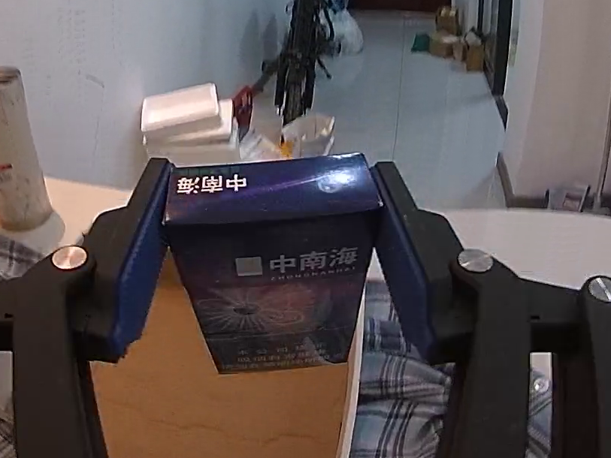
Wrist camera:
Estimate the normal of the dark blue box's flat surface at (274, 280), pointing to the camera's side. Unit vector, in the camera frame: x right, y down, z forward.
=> (0.12, 0.77, -0.63)
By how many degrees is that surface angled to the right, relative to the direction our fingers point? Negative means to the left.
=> 3
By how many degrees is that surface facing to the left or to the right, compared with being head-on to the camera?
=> 7° to the right
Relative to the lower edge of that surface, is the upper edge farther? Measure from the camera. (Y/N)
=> N
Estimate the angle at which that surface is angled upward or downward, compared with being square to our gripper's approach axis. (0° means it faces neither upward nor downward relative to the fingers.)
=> 14° downward
